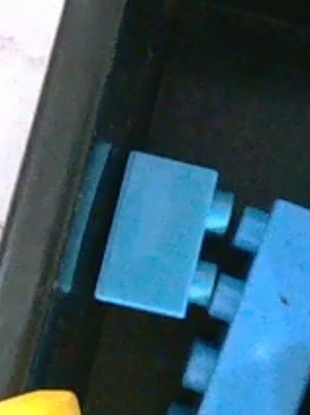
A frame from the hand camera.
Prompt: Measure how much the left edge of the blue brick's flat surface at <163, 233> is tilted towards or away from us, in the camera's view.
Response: 0°

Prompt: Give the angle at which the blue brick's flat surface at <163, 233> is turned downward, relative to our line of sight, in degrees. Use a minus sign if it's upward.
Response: -3

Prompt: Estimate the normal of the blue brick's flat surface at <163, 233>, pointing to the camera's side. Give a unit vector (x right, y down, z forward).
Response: x=-0.01, y=-0.08, z=-1.00

